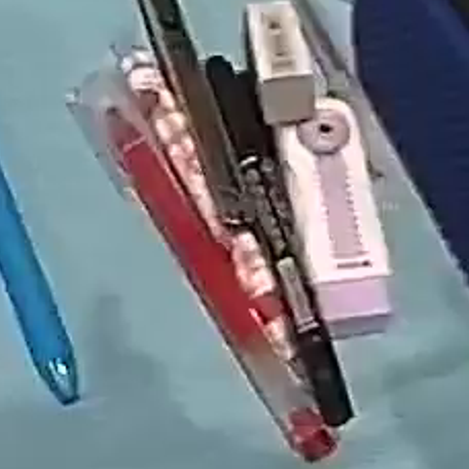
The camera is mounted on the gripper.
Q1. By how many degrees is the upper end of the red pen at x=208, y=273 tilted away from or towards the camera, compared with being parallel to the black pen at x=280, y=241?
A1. towards the camera by 8°

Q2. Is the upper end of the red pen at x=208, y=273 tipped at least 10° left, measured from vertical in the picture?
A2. yes

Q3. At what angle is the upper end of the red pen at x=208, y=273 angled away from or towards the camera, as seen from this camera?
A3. away from the camera by 26°

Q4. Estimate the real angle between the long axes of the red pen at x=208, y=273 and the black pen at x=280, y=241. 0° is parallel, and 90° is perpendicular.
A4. 16°

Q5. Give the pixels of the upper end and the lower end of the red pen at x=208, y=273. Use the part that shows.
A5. x=92, y=84 and x=324, y=459

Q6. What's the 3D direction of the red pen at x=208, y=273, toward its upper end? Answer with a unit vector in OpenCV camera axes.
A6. x=-0.49, y=-0.76, z=0.43

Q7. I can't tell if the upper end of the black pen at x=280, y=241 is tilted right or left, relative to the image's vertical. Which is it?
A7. left

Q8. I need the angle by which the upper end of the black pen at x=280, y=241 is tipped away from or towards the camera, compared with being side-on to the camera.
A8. away from the camera by 34°

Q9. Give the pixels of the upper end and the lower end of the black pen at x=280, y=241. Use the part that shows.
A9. x=219, y=54 and x=337, y=427

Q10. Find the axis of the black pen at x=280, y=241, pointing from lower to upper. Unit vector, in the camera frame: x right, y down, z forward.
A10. x=-0.24, y=-0.79, z=0.56

